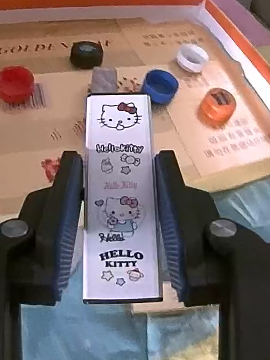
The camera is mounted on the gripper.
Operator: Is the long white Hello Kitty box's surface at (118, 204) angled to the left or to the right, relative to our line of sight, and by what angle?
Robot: 3 degrees to the right
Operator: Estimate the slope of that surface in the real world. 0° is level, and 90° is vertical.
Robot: 18 degrees
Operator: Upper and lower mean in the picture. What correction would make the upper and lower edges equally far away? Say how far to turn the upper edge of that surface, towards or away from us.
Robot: turn it 11 degrees towards us
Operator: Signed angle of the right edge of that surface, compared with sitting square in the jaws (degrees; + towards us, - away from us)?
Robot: -2
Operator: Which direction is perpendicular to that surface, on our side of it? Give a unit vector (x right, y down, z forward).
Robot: (0.10, -0.26, -0.96)
